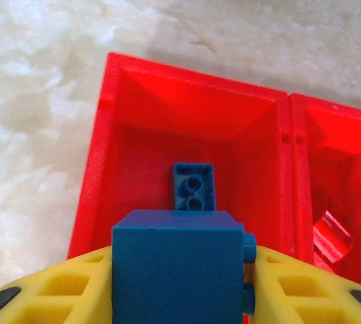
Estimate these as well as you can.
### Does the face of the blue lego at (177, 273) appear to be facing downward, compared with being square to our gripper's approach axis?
No.

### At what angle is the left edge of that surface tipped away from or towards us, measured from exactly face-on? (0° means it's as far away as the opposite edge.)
0°.

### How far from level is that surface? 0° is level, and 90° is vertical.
20°.

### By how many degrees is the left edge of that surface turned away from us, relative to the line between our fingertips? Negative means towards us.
-1

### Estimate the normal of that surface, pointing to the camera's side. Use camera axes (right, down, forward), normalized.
x=0.02, y=0.00, z=-1.00

